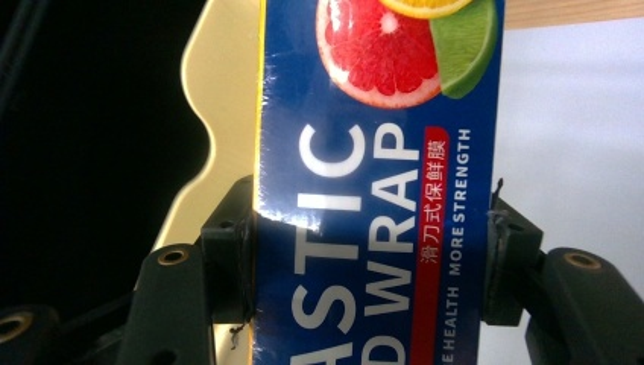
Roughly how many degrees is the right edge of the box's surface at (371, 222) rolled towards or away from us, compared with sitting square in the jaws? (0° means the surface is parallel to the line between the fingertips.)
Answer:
4 degrees towards us
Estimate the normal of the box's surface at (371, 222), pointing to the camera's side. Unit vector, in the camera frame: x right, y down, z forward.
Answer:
(-0.06, 0.04, -1.00)
